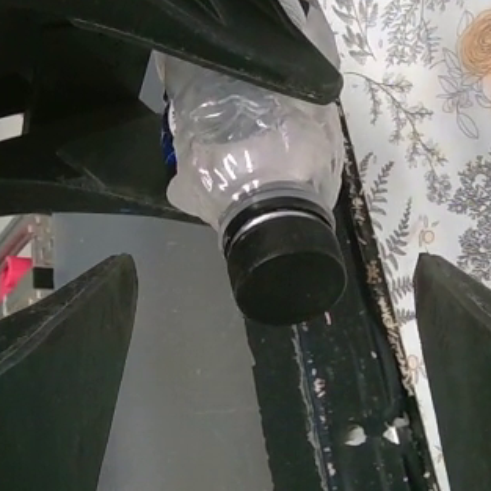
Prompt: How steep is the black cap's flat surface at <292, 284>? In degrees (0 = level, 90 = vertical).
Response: 70 degrees

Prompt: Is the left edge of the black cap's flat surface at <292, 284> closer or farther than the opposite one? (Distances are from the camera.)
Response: closer

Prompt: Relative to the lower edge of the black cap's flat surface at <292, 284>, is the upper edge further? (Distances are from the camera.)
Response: nope

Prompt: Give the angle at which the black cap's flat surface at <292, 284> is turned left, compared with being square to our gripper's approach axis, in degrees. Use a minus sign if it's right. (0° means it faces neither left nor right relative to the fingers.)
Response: -9

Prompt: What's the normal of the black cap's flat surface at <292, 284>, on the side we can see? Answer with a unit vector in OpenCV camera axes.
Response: (0.10, 0.60, -0.79)

